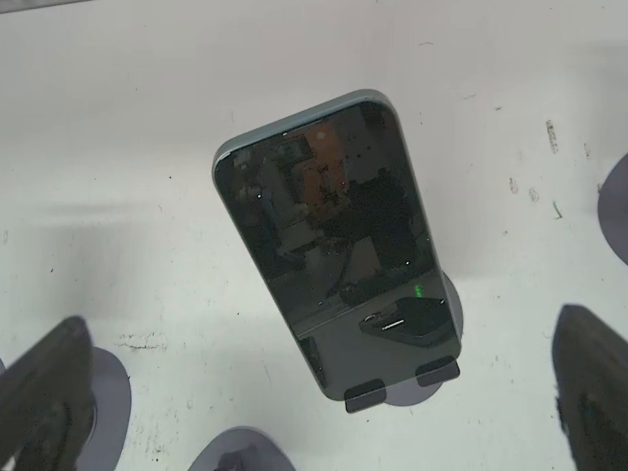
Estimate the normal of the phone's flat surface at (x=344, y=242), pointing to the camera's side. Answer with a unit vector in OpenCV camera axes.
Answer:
[0.14, 0.63, -0.77]
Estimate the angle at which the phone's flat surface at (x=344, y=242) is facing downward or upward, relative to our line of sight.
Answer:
down by 40°
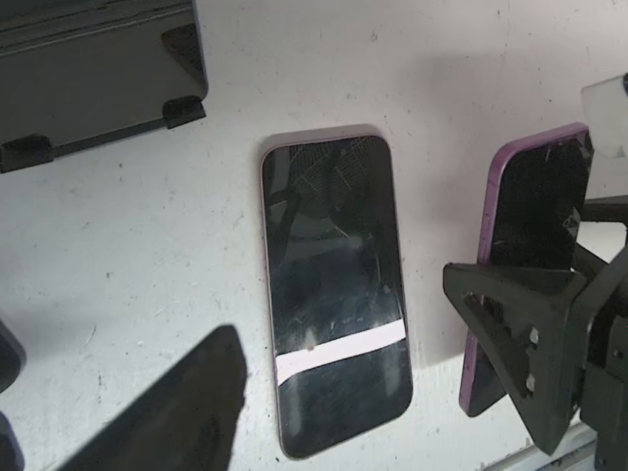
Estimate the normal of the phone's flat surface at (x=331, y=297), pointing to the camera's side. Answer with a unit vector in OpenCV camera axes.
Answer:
[0.23, 0.15, -0.96]
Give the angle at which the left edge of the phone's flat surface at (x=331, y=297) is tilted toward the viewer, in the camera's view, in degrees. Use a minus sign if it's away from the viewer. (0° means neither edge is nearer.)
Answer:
16
